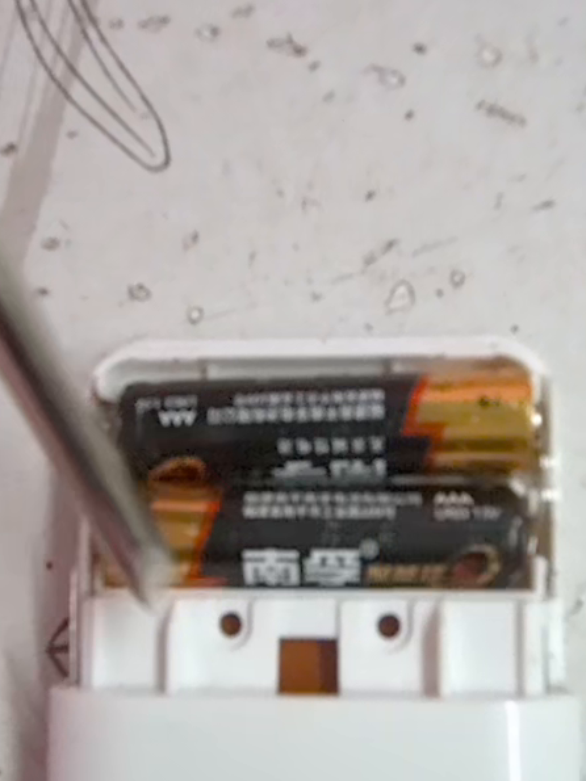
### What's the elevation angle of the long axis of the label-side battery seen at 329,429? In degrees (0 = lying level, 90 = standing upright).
2 degrees

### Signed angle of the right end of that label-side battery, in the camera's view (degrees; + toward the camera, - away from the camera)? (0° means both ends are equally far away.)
5

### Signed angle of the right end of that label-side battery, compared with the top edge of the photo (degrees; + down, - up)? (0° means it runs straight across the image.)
-3

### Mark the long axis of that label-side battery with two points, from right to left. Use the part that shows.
542,418 and 117,440

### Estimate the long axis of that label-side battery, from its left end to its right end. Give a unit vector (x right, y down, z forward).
x=0.99, y=-0.05, z=-0.13

